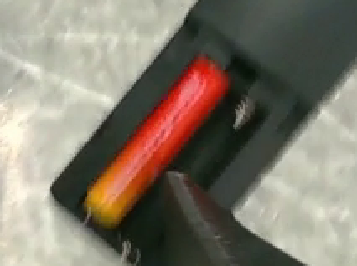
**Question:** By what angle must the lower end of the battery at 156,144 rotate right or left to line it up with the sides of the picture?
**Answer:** turn it right by 40°

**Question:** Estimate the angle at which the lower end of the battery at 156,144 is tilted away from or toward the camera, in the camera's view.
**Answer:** toward the camera by 1°

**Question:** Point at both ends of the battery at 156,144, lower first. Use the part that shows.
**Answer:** 93,220 and 219,68

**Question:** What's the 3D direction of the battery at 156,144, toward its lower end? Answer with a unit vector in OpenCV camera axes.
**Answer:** [-0.63, 0.77, -0.05]

